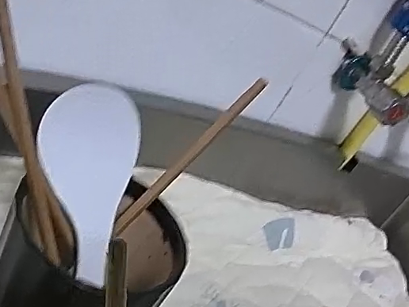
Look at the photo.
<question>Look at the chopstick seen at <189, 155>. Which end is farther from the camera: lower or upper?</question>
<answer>the upper end</answer>
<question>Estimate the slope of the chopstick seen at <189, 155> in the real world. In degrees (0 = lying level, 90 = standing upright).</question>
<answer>46 degrees</answer>
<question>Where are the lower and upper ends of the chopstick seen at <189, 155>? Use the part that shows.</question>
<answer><113, 232> and <265, 79></answer>
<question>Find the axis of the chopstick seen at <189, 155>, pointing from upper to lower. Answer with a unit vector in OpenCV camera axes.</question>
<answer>(-0.68, 0.69, -0.26)</answer>
